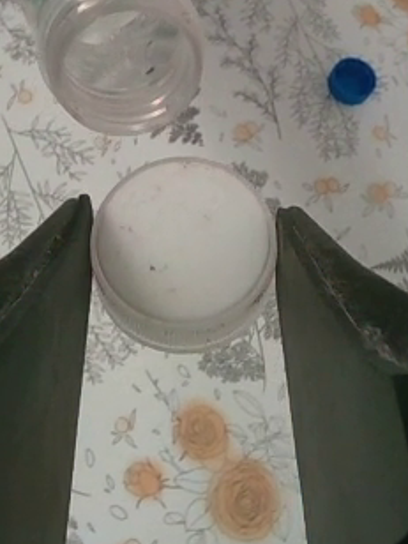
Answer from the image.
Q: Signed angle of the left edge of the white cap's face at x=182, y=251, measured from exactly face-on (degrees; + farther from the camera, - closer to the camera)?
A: -1
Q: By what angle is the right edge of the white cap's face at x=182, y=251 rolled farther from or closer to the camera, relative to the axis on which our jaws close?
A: Farther by 2°.
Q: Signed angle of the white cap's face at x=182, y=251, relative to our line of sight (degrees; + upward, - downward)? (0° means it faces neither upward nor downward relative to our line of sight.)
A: -4
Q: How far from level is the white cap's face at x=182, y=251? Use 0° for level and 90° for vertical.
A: 17°.
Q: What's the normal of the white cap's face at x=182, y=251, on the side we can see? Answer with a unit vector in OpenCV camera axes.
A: (0.04, 0.10, -0.99)
